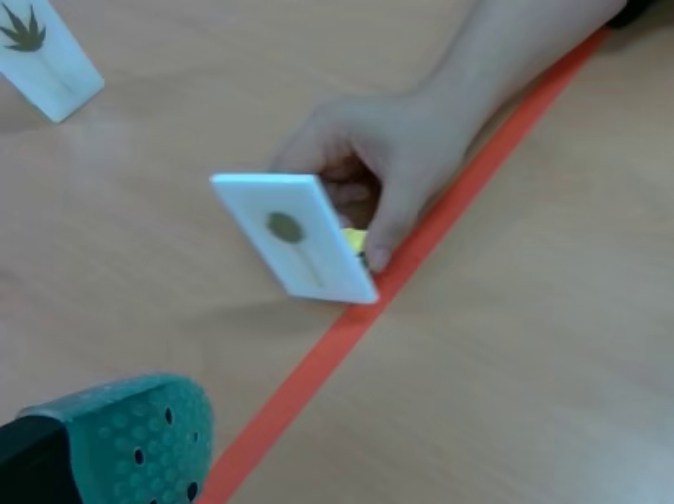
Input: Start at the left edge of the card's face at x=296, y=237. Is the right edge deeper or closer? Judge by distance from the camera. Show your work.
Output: Normal (right, down, forward): x=-0.31, y=0.77, z=-0.56
Result: Closer
